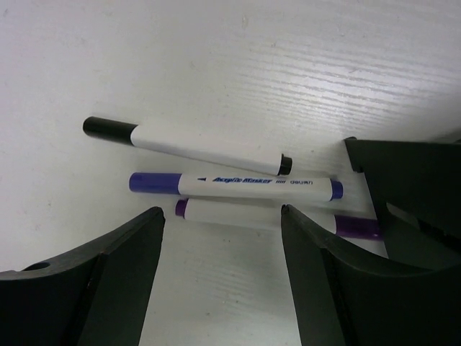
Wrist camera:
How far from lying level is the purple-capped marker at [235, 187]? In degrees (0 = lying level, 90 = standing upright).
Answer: 2 degrees
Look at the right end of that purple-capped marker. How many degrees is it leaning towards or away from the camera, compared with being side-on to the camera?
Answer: 2 degrees towards the camera
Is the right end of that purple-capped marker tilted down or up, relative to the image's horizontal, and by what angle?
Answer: 3 degrees down
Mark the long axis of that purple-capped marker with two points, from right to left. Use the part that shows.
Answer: [343, 192] and [129, 182]
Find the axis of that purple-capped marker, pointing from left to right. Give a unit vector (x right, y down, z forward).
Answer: (1.00, 0.04, -0.05)
